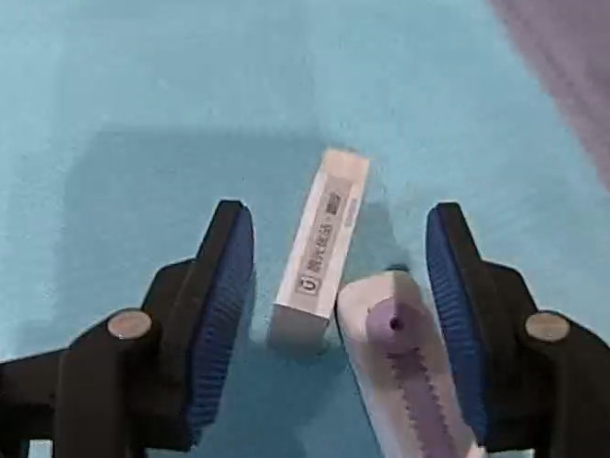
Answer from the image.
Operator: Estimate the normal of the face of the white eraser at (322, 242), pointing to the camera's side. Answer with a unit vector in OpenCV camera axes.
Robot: x=0.05, y=-0.42, z=-0.91
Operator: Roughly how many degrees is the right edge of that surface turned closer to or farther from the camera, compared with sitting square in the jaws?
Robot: farther by 6 degrees
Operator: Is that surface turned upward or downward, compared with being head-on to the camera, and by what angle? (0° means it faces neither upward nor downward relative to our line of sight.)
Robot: up by 24 degrees
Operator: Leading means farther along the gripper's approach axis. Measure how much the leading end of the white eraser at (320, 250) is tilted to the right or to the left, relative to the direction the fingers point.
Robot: right by 16 degrees
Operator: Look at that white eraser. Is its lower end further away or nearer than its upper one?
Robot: nearer
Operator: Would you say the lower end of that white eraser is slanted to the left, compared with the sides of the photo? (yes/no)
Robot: yes
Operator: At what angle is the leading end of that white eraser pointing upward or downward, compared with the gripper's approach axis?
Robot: up by 33 degrees
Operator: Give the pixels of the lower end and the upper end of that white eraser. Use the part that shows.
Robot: (291, 348) and (348, 151)
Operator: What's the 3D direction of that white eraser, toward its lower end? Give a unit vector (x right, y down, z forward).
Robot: x=-0.27, y=0.87, z=-0.41
